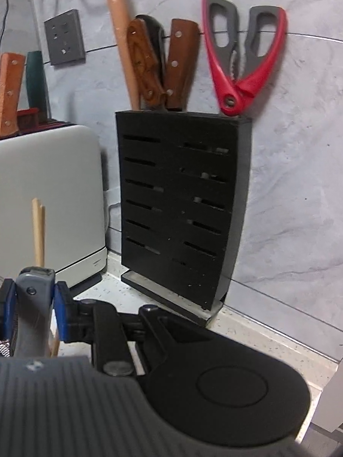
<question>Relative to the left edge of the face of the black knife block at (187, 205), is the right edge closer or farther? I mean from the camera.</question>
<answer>Closer.</answer>
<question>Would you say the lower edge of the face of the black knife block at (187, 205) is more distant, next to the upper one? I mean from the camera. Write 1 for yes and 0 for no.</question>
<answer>1</answer>
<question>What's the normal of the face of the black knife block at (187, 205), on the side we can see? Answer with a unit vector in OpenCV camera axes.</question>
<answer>x=-0.54, y=0.34, z=-0.77</answer>
